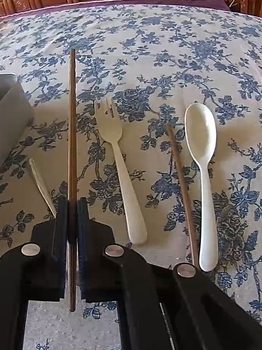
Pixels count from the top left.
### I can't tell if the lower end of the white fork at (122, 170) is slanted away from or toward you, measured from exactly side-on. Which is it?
Toward

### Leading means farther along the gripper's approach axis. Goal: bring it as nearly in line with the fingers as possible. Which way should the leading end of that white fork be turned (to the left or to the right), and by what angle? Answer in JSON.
{"turn": "right", "degrees": 4}

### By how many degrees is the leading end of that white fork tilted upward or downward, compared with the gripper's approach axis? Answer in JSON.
{"direction": "up", "degrees": 28}

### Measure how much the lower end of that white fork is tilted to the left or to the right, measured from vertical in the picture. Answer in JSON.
{"direction": "right", "degrees": 15}

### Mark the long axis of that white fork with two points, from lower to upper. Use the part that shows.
(140, 243) and (101, 98)

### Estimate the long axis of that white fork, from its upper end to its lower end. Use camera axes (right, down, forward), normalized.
x=0.23, y=0.76, z=-0.61

